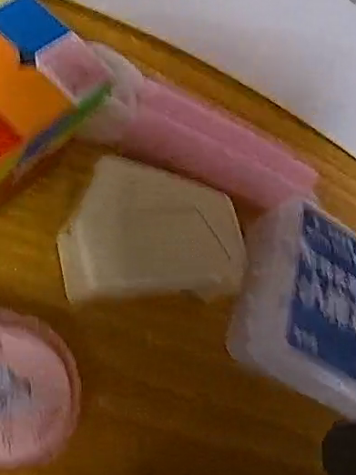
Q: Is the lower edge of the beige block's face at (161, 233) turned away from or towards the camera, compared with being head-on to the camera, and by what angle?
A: towards the camera by 21°
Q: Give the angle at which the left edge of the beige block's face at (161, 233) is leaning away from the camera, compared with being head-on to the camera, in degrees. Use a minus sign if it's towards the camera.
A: -27
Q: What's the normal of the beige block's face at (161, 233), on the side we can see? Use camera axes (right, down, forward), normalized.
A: x=0.45, y=-0.32, z=-0.83
